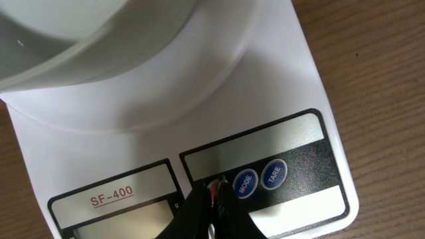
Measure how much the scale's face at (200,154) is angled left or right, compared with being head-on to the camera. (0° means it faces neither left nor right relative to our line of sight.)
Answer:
left by 6 degrees
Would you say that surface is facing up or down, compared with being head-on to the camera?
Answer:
down
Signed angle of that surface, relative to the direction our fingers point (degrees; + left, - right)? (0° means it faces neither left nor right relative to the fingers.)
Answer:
3
